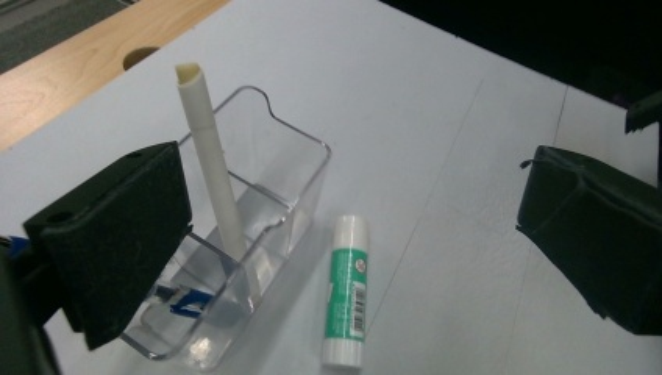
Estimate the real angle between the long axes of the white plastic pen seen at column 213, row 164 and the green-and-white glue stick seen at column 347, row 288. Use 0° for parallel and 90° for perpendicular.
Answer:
65 degrees.
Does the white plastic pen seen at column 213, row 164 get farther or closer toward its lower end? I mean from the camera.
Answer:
Farther.
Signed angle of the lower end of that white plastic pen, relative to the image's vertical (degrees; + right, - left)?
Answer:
15
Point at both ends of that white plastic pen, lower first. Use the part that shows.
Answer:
column 239, row 258 and column 185, row 63
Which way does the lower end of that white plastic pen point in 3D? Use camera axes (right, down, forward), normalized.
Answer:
(0.06, 0.85, 0.53)
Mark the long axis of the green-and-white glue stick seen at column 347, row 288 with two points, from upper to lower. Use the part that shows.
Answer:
column 354, row 216 and column 340, row 368
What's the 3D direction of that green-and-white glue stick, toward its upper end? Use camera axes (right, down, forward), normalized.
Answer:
(0.11, -0.84, 0.54)
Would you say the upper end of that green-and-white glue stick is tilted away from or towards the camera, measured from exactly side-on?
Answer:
Away from the camera.
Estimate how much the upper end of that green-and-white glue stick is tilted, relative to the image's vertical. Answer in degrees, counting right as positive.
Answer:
5
